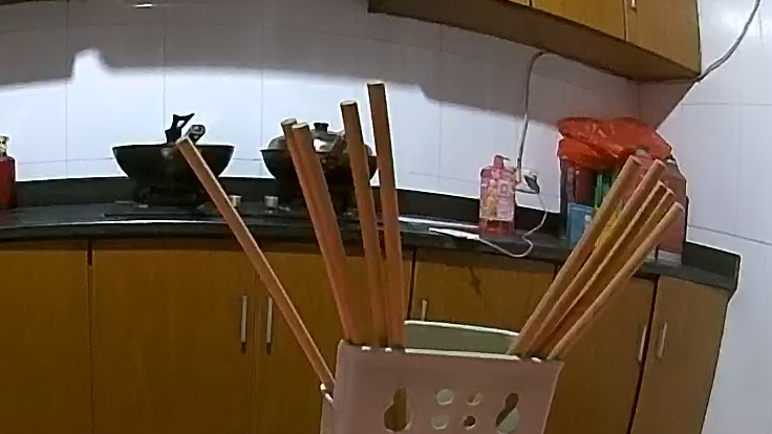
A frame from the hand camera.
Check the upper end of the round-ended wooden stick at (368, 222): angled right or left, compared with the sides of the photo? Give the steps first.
Ends: upper (346, 101); lower (384, 345)
Result: left
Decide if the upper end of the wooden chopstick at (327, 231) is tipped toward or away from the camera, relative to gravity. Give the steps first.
Ends: upper (291, 120); lower (358, 344)
Axis, lower to upper (right, down, forward): (-0.17, -0.83, -0.53)
Up: (0.09, -1.00, -0.03)
Result: toward the camera
